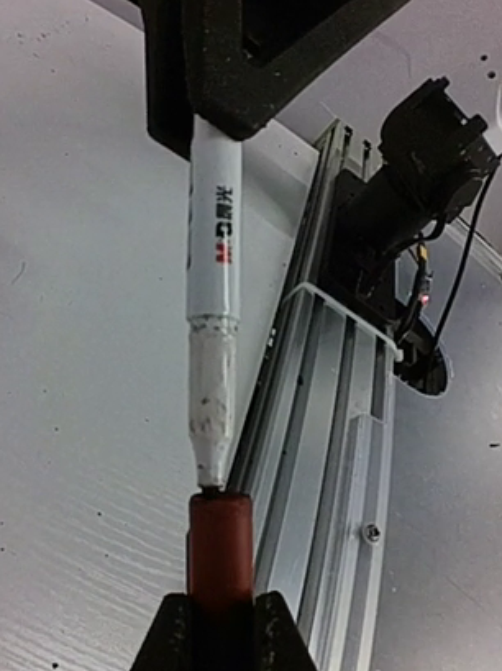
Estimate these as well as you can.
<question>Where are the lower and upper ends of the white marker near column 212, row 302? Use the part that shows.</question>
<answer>column 210, row 488 and column 215, row 117</answer>
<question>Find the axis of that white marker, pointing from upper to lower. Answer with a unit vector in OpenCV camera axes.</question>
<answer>x=0.00, y=0.98, z=-0.18</answer>
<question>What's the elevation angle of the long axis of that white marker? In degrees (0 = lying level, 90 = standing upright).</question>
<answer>25°</answer>
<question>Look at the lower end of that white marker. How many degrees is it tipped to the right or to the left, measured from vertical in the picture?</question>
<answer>to the left by 1°</answer>
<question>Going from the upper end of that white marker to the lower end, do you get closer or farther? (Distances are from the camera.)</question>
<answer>closer</answer>
